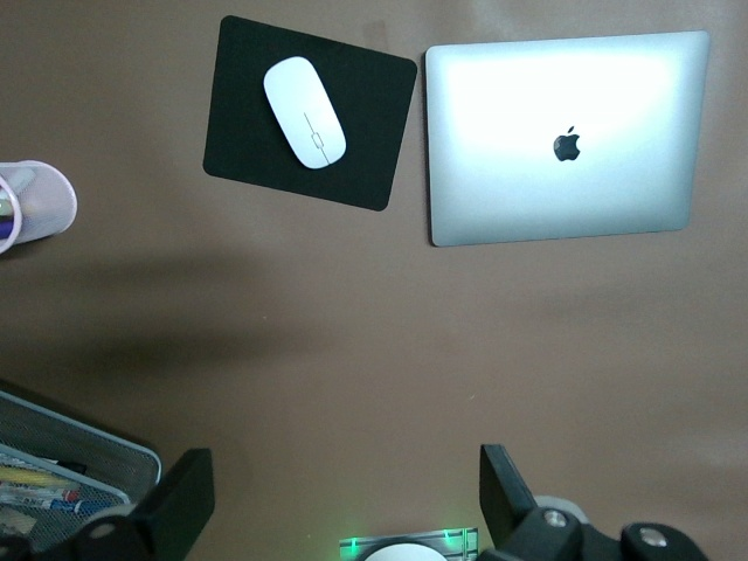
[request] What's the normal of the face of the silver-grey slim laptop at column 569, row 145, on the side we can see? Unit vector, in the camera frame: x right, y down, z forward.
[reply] (0.04, 0.26, -0.97)
